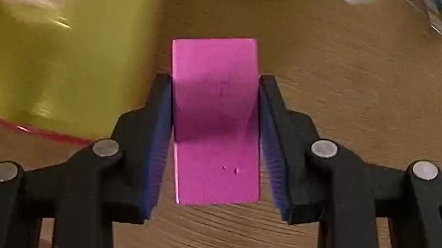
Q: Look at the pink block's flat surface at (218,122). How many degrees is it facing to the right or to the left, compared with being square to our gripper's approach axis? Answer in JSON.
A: {"direction": "right", "degrees": 1}
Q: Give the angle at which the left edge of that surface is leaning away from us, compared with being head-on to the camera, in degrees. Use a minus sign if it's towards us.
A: -2
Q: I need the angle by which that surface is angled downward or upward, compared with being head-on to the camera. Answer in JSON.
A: {"direction": "down", "degrees": 5}
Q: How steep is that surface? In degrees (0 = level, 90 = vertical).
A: 12 deg
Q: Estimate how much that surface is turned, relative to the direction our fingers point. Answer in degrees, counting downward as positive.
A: -33
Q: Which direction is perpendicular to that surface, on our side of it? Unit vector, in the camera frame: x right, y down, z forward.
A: (0.04, 0.08, -1.00)
